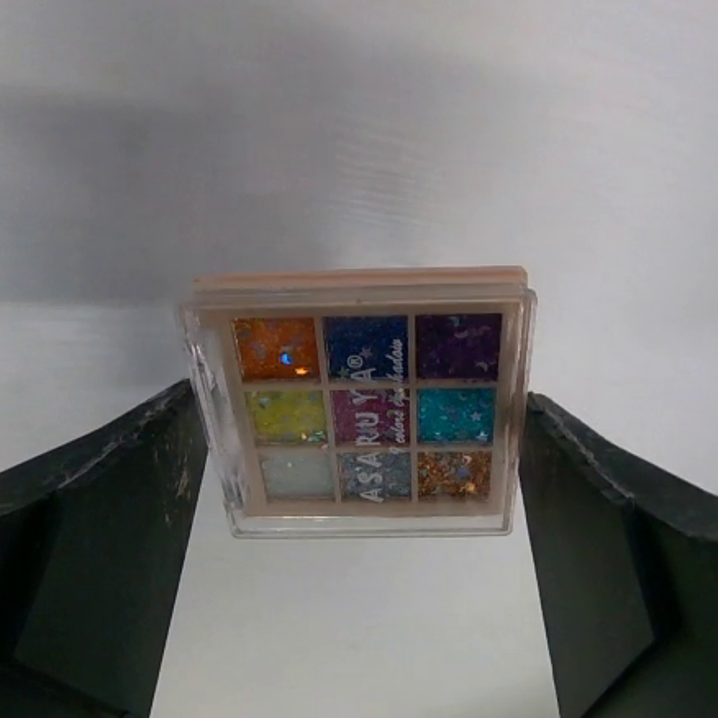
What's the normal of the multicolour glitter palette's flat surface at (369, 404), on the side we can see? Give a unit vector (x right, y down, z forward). (-0.02, 0.59, -0.81)
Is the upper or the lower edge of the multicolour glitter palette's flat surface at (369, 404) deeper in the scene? The lower edge.
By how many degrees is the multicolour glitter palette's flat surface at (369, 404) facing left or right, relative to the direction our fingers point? 2 degrees right.
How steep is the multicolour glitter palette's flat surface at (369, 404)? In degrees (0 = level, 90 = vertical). 24 degrees.
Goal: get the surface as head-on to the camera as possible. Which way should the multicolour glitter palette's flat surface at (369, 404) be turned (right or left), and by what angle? 0 degrees.
